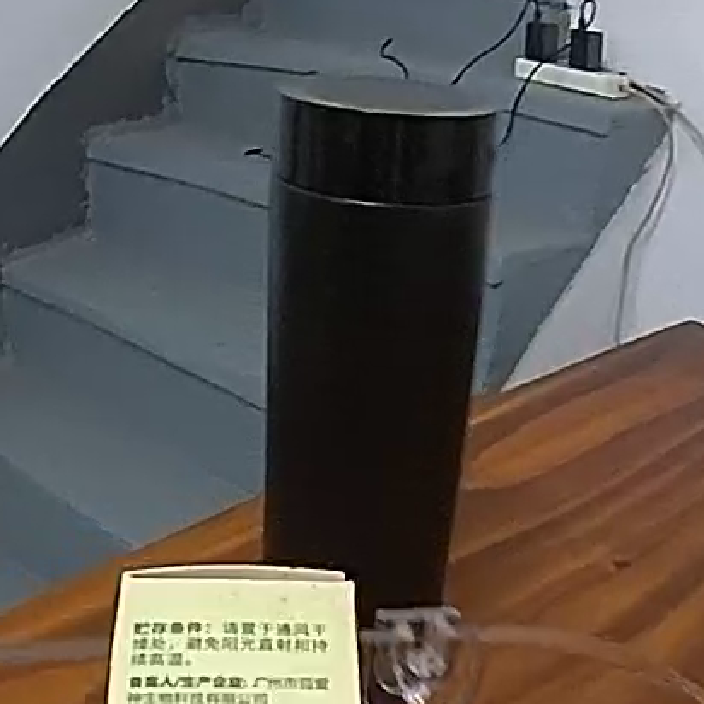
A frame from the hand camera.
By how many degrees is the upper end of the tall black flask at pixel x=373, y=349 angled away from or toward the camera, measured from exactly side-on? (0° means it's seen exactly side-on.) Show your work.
Ends: upper x=382, y=81; lower x=358, y=620
Axis, lower to upper (right, down, forward): (0.04, -0.92, -0.40)
Result: 25° toward
